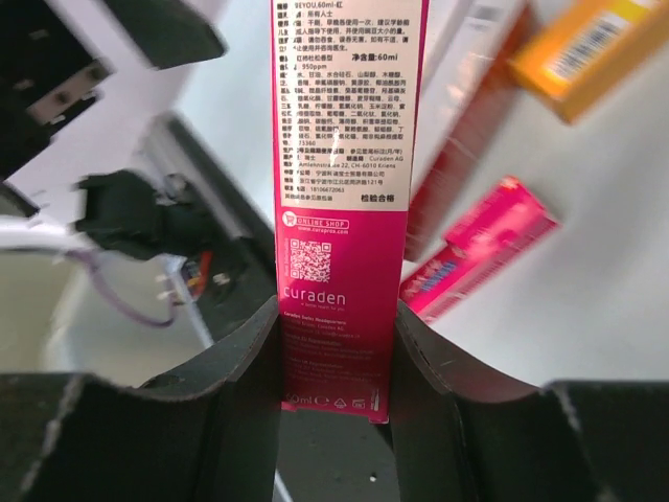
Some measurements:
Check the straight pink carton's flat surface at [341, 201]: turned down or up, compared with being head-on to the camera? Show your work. Normal (right, down, forward): [-0.11, 0.33, -0.94]
Result: down
